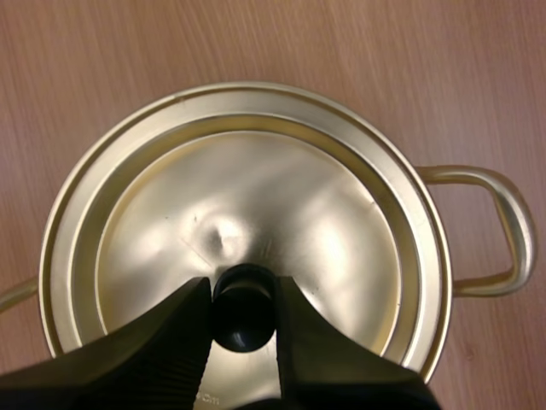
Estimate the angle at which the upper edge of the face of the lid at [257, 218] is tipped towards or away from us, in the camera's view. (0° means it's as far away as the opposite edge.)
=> towards by 5°
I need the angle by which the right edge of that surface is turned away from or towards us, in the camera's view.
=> towards by 6°
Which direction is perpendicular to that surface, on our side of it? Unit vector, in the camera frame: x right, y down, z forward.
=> x=-0.06, y=0.05, z=-1.00
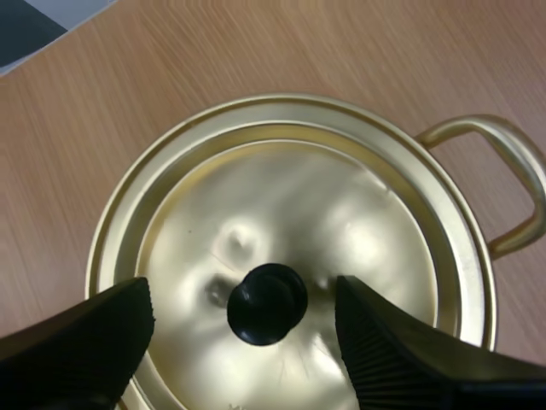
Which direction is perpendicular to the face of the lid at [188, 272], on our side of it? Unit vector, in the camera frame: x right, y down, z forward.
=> x=-0.19, y=-0.05, z=-0.98
